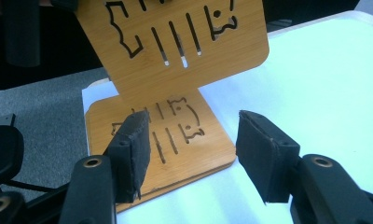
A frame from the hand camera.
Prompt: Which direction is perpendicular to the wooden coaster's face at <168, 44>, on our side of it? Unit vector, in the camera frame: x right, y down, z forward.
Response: (0.08, 0.47, -0.88)

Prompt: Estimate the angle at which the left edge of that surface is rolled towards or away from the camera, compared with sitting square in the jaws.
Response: 2 deg towards the camera.

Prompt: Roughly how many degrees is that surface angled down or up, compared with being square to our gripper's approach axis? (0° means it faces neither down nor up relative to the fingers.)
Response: 10 deg down.

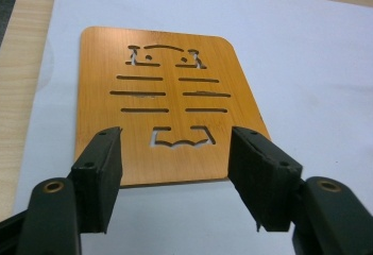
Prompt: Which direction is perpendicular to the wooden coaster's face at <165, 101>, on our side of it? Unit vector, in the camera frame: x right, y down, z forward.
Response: (0.29, -0.51, -0.81)

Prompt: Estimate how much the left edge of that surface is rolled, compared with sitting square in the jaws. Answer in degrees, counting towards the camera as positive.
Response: 11

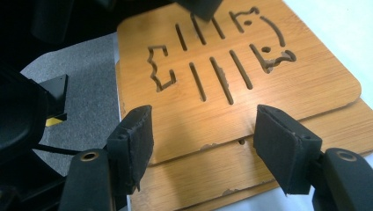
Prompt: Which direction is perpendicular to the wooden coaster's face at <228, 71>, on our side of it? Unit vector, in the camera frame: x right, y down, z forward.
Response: (-0.18, -0.52, -0.84)

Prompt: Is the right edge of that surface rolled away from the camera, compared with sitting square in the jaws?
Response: No.

